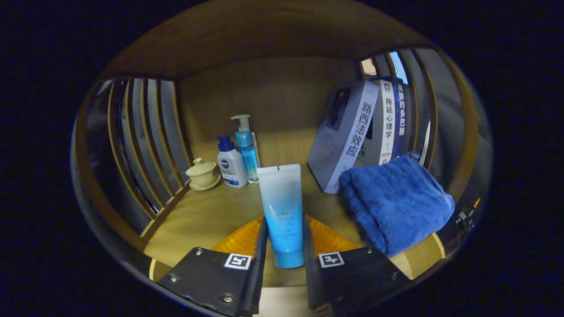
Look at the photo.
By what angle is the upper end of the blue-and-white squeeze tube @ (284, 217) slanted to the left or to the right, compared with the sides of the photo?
6° to the left
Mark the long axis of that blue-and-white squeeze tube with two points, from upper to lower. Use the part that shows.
(279, 165) and (290, 268)
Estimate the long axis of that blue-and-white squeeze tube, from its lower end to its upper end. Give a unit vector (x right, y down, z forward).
x=-0.08, y=-0.99, z=0.07
